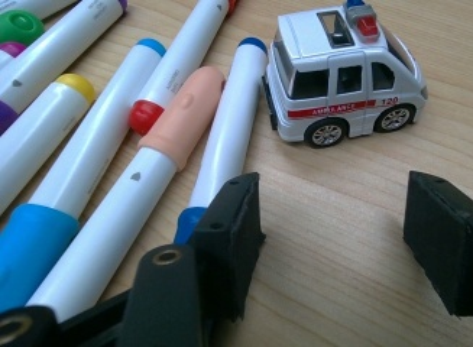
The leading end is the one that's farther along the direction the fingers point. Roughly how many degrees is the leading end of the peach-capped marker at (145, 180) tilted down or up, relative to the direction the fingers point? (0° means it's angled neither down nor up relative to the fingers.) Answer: 41 deg up
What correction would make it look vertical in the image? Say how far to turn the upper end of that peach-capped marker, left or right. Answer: turn it 33 deg left
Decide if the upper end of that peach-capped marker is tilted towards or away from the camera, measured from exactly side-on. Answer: away
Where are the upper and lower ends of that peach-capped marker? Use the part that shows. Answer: (218, 70) and (54, 318)
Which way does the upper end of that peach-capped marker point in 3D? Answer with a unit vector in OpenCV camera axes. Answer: [0.39, -0.82, 0.42]
